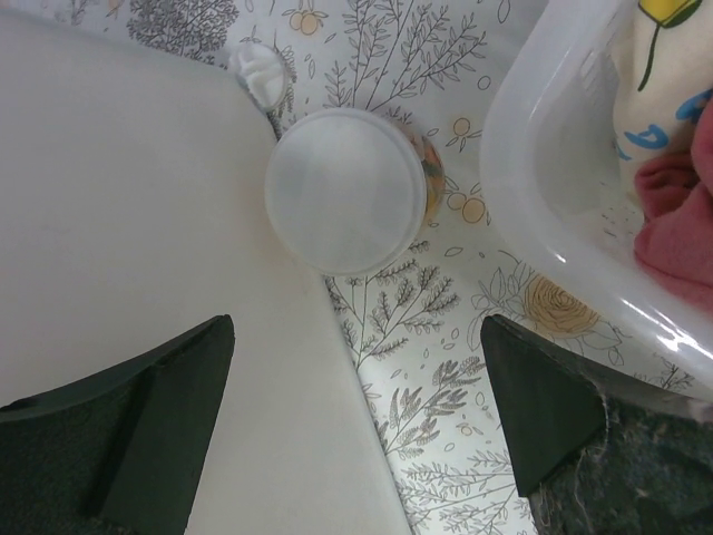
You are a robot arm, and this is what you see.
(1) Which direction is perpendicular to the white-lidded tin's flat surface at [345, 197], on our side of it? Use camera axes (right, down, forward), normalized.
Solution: x=-0.29, y=0.19, z=-0.94
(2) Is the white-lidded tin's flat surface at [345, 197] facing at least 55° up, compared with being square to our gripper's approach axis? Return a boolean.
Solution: False
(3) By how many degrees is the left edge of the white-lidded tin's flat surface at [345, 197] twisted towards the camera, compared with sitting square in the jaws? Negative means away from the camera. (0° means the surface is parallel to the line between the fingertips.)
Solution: -16
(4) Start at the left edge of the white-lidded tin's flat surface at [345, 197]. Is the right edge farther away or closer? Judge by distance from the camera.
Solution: Closer
